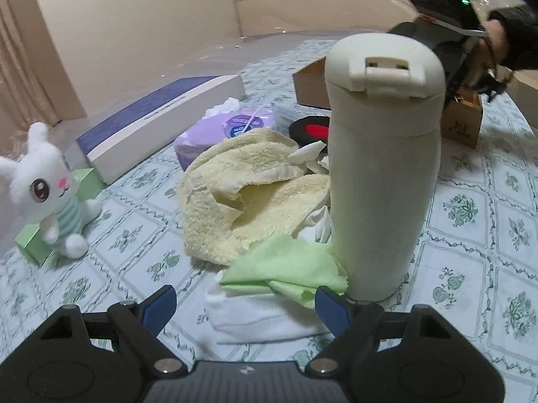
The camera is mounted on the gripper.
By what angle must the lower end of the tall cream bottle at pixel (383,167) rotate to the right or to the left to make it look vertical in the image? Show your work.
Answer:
Ends: lower (364,302); upper (379,33)
Result: turn it right by 3 degrees
